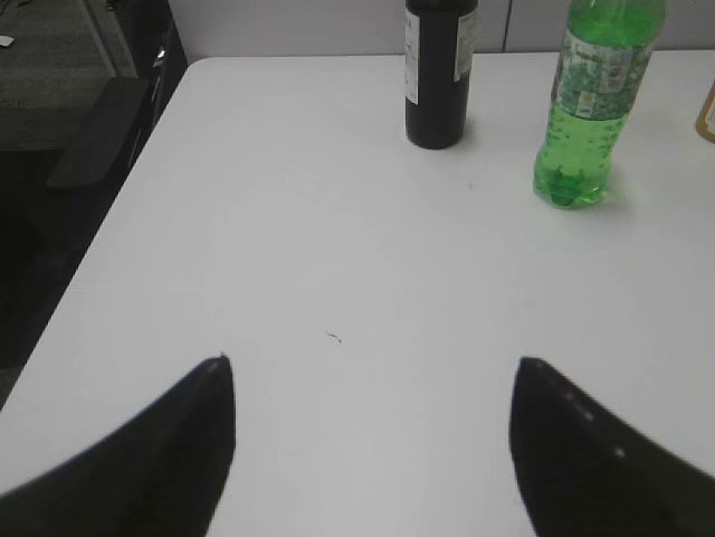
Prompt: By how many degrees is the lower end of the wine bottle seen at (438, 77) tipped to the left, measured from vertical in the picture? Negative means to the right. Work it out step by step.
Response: Ends: lower (434, 148); upper (443, 0)
Result: 3

